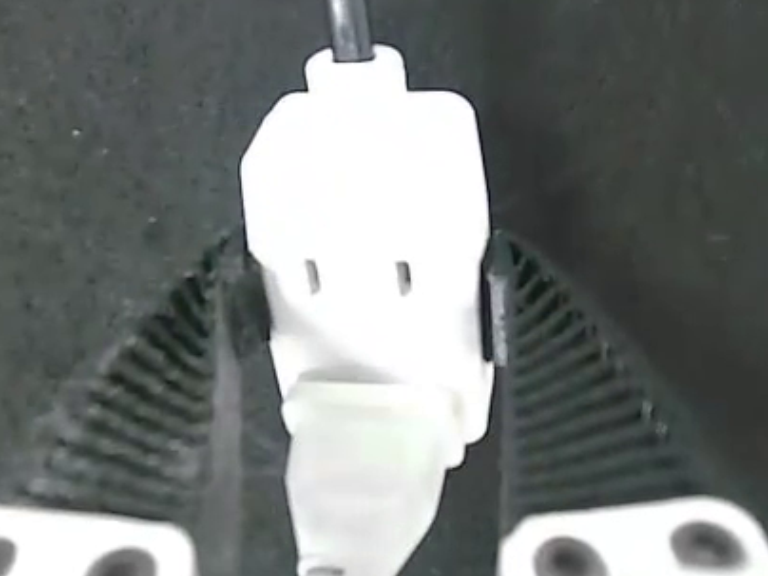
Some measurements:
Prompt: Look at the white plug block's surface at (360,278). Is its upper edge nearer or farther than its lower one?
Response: nearer

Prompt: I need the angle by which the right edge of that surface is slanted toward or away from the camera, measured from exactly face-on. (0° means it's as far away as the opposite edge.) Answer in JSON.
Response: {"direction": "toward", "degrees": 6}

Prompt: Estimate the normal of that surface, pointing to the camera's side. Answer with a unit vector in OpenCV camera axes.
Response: (-0.07, 0.39, -0.92)

